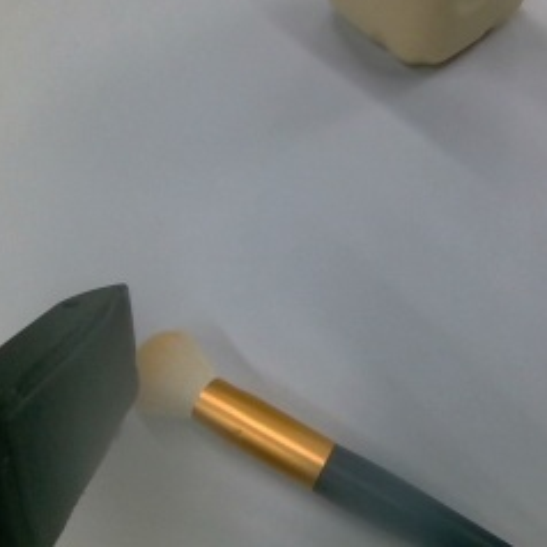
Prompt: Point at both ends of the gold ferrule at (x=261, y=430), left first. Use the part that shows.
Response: (x=201, y=394) and (x=322, y=467)

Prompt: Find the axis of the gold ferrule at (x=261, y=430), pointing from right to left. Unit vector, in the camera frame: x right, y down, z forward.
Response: [-0.85, -0.46, 0.24]

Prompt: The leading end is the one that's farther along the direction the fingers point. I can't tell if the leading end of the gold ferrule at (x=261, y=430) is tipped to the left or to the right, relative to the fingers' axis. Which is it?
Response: left

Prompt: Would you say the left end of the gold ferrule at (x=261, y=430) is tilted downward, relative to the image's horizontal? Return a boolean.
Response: false

